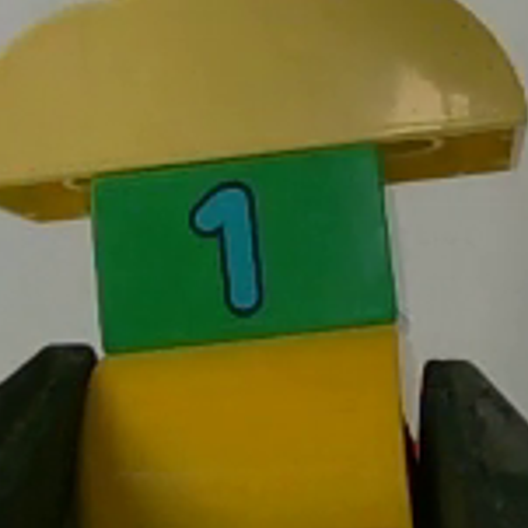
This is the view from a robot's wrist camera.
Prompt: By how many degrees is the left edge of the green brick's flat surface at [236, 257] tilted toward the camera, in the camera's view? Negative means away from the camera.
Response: -10

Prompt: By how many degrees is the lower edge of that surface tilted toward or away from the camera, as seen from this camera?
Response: toward by 2 degrees

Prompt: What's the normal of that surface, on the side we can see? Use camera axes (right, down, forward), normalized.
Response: (-0.15, -0.03, -0.99)

